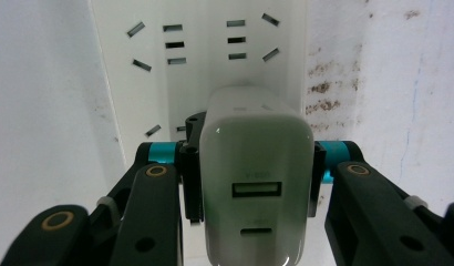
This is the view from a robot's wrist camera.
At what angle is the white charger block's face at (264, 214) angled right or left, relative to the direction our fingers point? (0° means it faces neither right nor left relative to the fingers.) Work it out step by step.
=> Normal (right, down, forward): x=0.06, y=0.28, z=-0.96
Fingers: x=-0.04, y=-0.31, z=0.95
Result: Right by 1°
